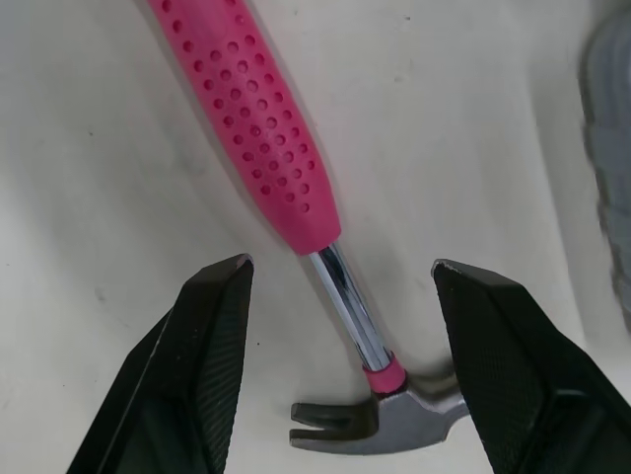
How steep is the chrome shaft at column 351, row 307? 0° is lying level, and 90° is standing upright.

4 degrees

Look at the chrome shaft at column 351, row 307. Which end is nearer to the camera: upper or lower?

upper

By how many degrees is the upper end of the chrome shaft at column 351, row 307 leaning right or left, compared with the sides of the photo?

26 degrees left

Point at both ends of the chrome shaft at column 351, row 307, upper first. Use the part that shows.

column 323, row 248 and column 382, row 369

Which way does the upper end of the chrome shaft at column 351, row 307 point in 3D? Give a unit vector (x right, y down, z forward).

(-0.43, -0.87, -0.24)

